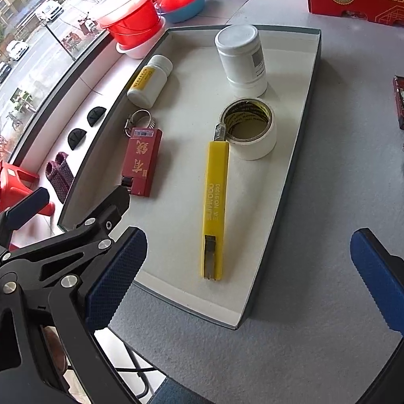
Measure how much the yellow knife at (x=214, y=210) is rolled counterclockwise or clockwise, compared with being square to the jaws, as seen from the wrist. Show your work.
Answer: Ends: upper (x=220, y=139); lower (x=210, y=280)
Axis, lower to upper (right, down, forward): x=0.08, y=-1.00, z=-0.03
Fingers: x=0.17, y=-0.42, z=0.89
Result: Clockwise by 4°
